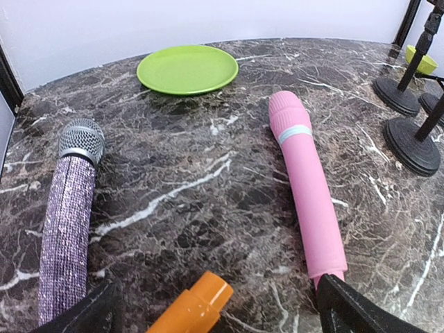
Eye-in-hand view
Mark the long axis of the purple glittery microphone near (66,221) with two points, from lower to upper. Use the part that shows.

(64,327) and (85,118)

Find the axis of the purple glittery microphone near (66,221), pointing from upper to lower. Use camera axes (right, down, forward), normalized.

x=0.14, y=0.86, z=-0.50

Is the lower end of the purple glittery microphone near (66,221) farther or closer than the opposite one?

Closer

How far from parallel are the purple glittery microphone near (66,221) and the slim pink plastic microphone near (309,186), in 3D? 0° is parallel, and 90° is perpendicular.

5 degrees

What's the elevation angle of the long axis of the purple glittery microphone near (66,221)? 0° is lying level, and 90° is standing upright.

7 degrees

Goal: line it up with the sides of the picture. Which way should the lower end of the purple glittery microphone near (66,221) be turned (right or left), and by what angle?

Turn it 6 degrees right

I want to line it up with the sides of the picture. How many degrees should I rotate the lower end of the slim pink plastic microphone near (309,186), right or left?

Turn it 15 degrees left

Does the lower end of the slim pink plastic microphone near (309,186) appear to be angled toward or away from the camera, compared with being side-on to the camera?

Toward

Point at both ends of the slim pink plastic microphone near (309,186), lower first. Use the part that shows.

(330,284) and (279,91)

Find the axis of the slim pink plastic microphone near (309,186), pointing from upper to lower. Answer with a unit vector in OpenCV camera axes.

x=0.07, y=0.84, z=-0.54

